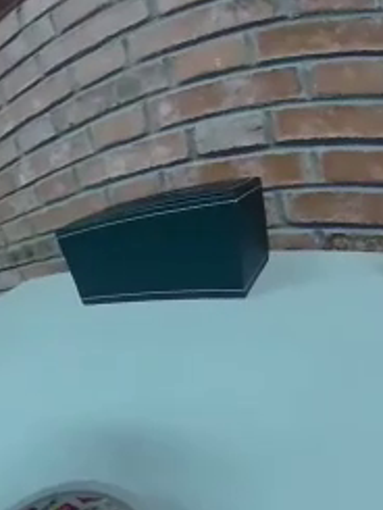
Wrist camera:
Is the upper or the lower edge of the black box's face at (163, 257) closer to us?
The upper edge.
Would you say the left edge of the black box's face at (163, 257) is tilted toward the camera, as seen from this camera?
Nope.
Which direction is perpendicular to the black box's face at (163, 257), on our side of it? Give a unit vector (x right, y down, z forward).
x=-0.36, y=0.34, z=-0.87
